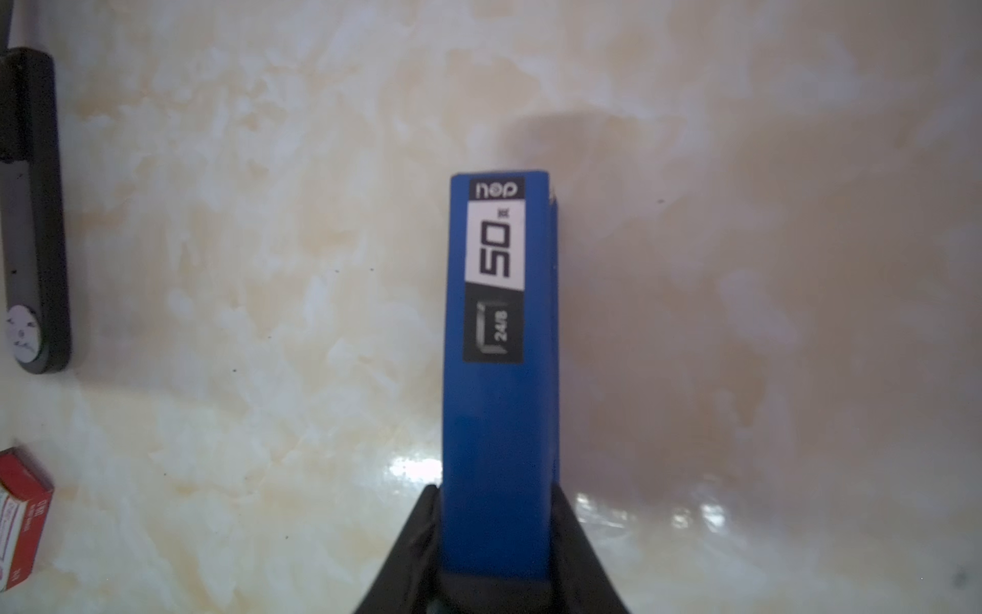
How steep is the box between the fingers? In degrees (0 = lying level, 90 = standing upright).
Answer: 9°.
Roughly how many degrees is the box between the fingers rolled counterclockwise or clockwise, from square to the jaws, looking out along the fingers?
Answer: 1° clockwise.
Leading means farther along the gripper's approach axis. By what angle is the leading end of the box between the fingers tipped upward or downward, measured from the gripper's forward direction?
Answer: 59° upward.
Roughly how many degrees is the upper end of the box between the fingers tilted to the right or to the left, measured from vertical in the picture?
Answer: 0°.
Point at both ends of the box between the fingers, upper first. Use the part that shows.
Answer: x=496, y=171 and x=495, y=578
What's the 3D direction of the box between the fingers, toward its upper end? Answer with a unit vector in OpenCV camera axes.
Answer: x=0.00, y=-1.00, z=0.08
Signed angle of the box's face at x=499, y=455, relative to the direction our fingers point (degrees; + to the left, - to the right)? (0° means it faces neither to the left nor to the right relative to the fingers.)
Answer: 10
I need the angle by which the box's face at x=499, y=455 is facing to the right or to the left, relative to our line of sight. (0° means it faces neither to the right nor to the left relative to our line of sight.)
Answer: 6° to the left.
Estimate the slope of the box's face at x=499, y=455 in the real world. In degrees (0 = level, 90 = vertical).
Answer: 11°.
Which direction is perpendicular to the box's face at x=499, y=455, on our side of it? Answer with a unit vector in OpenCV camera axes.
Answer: x=-0.13, y=-0.05, z=-0.99
